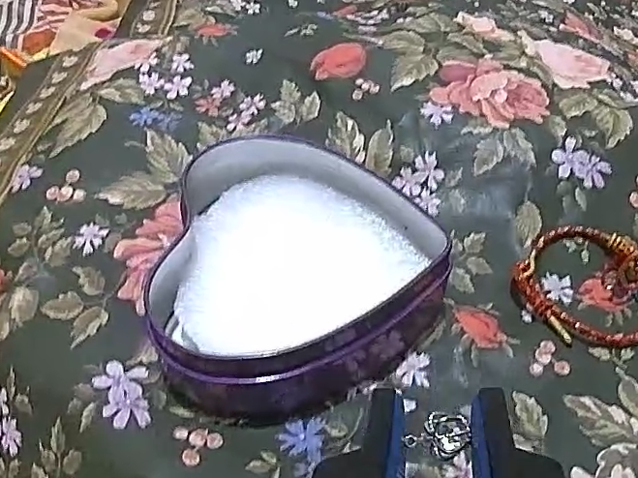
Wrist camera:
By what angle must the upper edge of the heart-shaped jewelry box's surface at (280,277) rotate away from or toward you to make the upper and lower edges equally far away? turn it 43 degrees toward me
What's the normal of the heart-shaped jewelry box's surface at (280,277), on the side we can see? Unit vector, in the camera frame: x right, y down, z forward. (-0.06, -0.72, -0.69)
